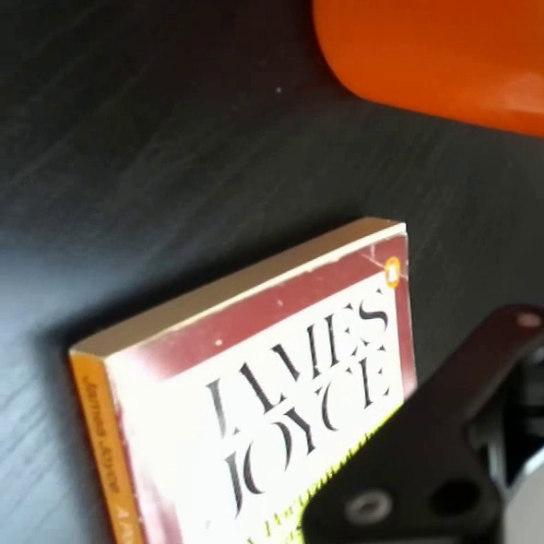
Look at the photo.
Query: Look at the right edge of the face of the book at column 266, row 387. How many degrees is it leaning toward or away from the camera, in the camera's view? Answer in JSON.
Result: {"direction": "away", "degrees": 47}
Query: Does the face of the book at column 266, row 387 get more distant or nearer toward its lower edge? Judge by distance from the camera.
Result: more distant
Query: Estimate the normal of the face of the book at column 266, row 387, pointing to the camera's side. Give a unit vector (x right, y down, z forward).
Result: (0.71, 0.14, -0.69)
